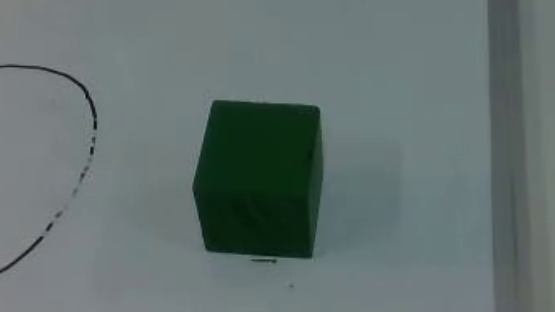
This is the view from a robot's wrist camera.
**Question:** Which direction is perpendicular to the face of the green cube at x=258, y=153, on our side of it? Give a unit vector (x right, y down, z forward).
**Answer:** (-0.08, -0.61, -0.79)

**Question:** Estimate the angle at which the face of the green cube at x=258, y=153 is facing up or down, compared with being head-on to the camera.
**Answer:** 38 degrees up.

